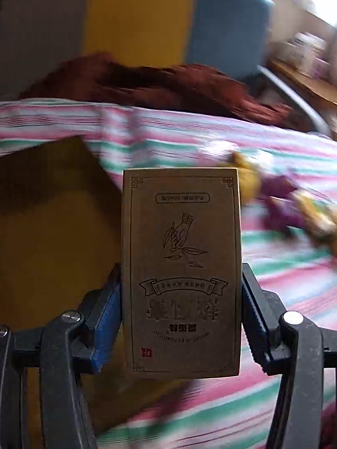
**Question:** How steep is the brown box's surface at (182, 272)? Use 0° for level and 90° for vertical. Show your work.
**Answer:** Normal (right, down, forward): x=-0.10, y=-0.19, z=-0.98
Up: x=0.20, y=-0.59, z=-0.78
Result: 32 deg.

